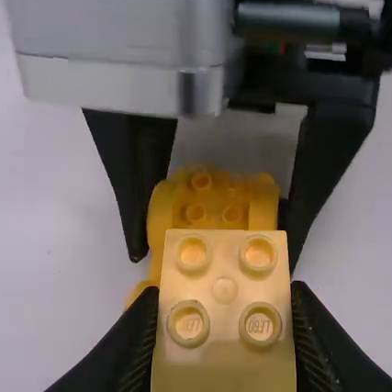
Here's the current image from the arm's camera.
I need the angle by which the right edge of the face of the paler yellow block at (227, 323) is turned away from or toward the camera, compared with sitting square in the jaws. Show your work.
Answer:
Normal (right, down, forward): x=-0.07, y=-0.43, z=-0.90
Line between the fingertips: x=1.00, y=0.00, z=-0.08
Result: 0°
